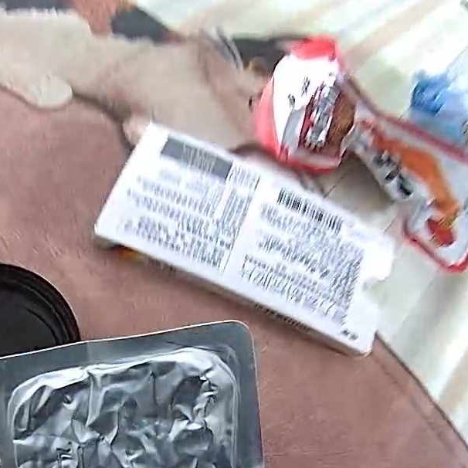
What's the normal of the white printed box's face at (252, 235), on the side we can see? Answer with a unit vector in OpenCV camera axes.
x=0.26, y=-0.40, z=-0.88
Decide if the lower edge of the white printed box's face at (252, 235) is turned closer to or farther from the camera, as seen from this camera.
closer
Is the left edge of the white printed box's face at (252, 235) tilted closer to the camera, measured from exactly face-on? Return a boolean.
true
